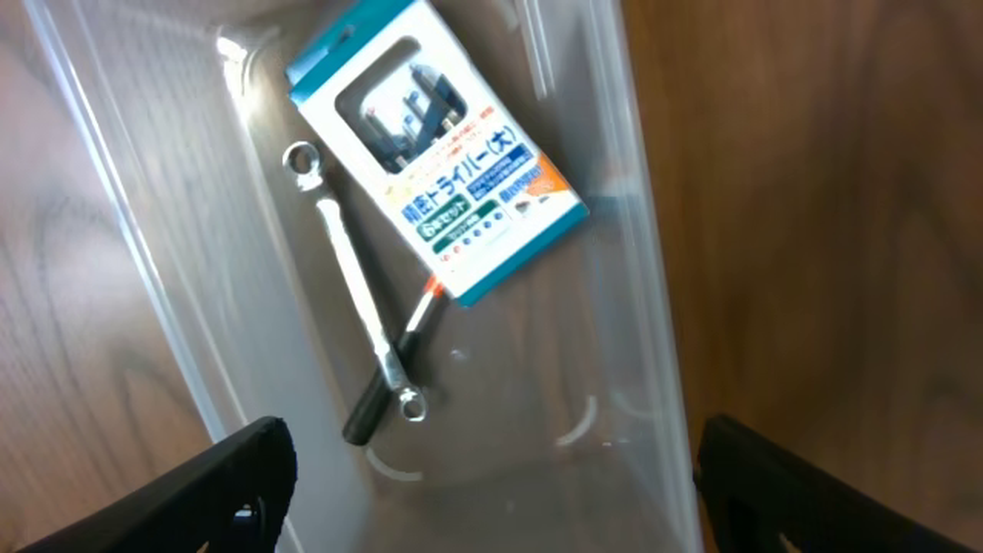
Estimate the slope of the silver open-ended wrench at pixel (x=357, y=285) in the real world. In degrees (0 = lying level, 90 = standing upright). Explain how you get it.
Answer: Ends: upper (x=300, y=141); lower (x=413, y=424)
Axis, lower to upper (right, down, forward): x=-0.32, y=-0.93, z=-0.18
Up: x=0.06, y=0.26, z=-0.96
Result: 5°
